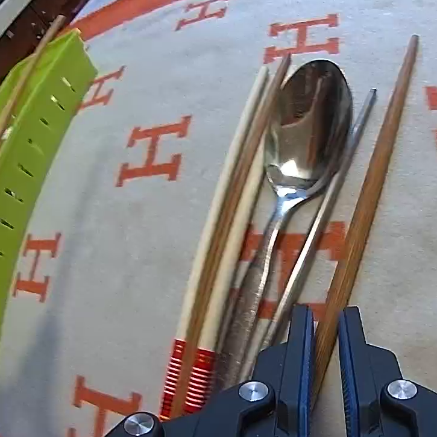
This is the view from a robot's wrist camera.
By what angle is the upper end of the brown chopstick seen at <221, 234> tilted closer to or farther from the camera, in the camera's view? Farther by 24°
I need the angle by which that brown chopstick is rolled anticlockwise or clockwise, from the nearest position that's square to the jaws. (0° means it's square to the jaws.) Clockwise by 14°
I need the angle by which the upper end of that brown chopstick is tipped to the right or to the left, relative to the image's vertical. Right by 17°
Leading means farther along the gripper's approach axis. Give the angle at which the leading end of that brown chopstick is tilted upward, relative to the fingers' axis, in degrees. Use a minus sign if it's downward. 52
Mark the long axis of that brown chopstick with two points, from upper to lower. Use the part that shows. <285, 54> and <173, 417>
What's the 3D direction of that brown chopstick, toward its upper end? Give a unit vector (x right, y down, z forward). (0.29, -0.89, 0.35)
